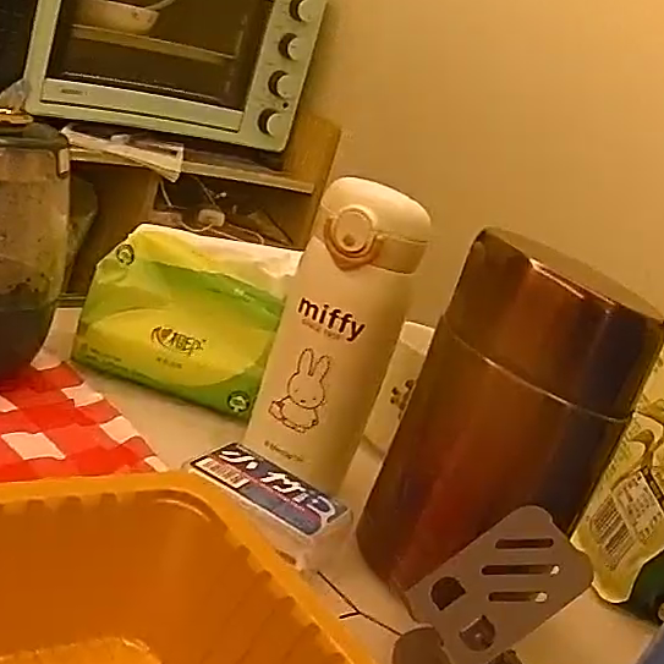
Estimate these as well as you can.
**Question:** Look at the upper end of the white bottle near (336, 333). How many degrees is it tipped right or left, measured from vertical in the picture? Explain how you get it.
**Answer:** Ends: upper (383, 182); lower (286, 484)
Result: right by 18 deg

